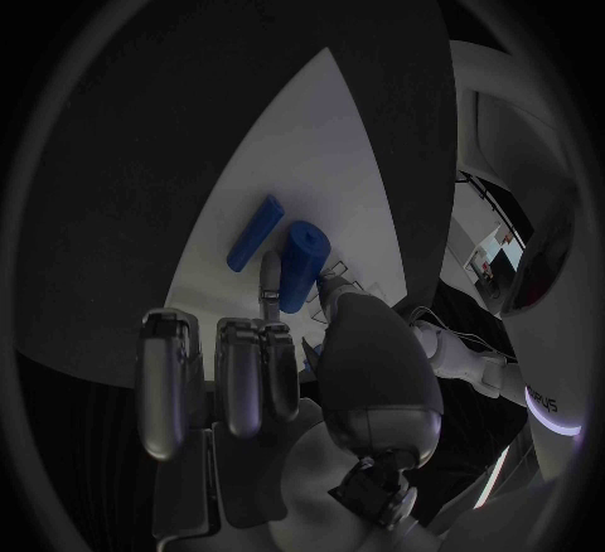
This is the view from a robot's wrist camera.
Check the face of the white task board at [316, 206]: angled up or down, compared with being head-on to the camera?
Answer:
Down.
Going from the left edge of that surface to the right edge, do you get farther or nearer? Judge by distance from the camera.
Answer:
Farther.
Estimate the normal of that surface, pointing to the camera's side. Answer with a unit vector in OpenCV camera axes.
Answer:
(0.32, 0.74, -0.59)
